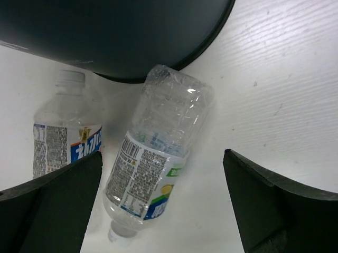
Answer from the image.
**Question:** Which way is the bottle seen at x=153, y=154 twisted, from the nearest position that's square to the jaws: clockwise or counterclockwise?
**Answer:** Clockwise.

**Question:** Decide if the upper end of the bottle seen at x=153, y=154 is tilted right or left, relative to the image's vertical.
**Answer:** Right.

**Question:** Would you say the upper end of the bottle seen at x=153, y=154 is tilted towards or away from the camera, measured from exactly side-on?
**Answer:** Towards.

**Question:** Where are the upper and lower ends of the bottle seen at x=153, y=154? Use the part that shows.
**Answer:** x=186, y=75 and x=116, y=243

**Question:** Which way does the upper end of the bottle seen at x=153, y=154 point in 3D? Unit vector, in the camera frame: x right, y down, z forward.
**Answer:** [0.38, -0.91, -0.17]

